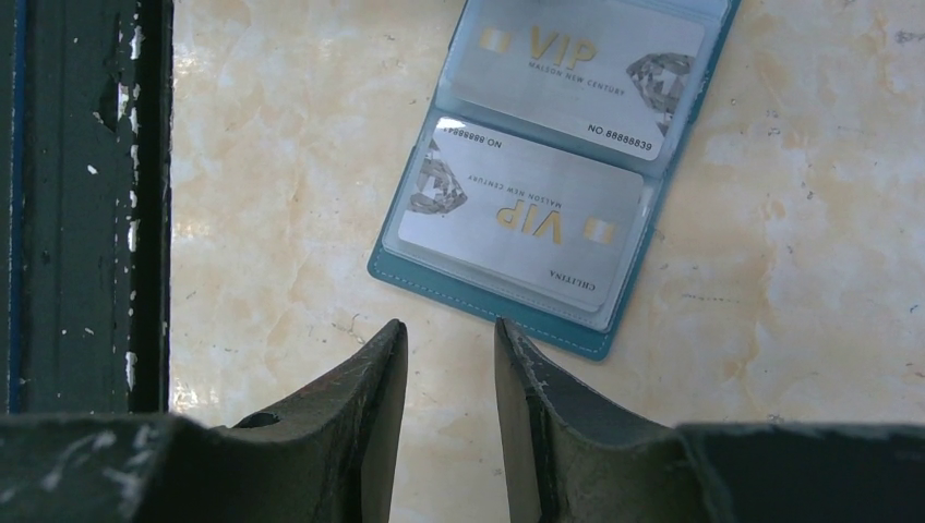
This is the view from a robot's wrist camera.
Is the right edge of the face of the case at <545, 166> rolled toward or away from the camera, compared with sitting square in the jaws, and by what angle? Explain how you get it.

Normal (right, down, forward): x=-0.14, y=0.00, z=-0.99
Line between the fingertips: x=1.00, y=0.01, z=0.01
Result: 9 deg toward

